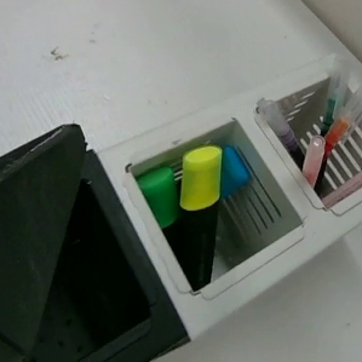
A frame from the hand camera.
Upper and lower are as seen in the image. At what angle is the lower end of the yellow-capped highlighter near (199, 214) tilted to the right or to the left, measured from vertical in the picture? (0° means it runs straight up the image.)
Left by 4°.
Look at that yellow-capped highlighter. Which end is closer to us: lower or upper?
Upper.
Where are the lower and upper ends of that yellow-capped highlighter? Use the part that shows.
(194, 289) and (204, 145)
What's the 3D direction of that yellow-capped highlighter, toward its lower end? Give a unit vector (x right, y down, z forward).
[-0.03, 0.83, 0.55]
